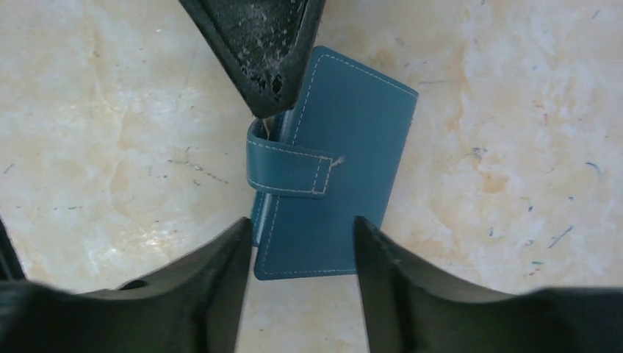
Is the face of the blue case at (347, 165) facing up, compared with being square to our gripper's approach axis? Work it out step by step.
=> Normal (right, down, forward): (0.52, 0.24, -0.82)
Fingers: (0.00, -0.76, 0.65)
Result: yes
